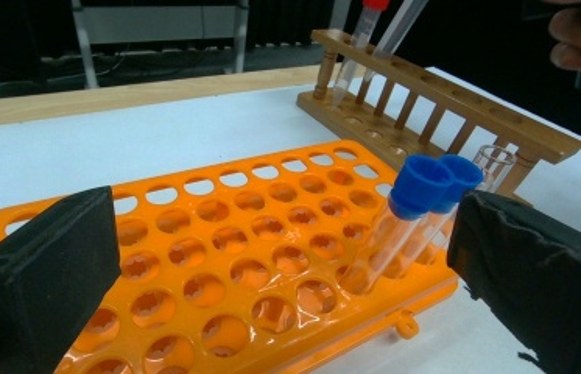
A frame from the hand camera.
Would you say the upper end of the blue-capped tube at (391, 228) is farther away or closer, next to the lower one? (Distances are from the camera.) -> Closer.
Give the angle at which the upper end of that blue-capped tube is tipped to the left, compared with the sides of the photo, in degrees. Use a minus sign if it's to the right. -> -34
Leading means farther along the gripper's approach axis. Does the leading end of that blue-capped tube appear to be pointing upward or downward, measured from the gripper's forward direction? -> Down.
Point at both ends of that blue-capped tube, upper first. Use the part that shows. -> (437, 160) and (348, 292)
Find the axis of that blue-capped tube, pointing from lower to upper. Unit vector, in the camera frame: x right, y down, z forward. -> [0.18, -0.67, -0.72]
